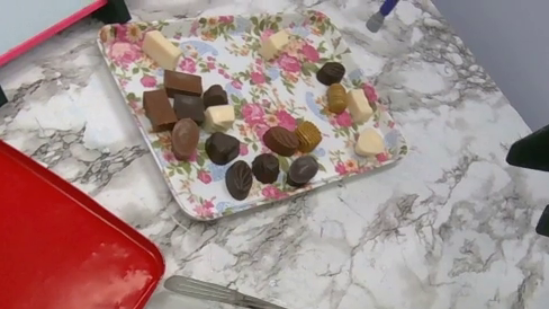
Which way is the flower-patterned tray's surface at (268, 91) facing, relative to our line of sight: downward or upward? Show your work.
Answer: Normal (right, down, forward): x=0.42, y=-0.55, z=-0.72
Result: upward
